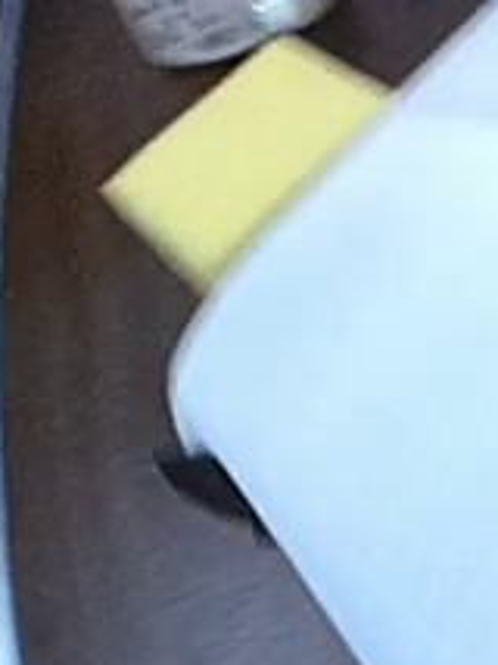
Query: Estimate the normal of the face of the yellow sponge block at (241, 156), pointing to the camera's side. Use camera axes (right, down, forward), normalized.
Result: [-0.39, -0.51, -0.77]
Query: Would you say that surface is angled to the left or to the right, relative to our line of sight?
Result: Left.
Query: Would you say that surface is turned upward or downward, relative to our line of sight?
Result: Up.
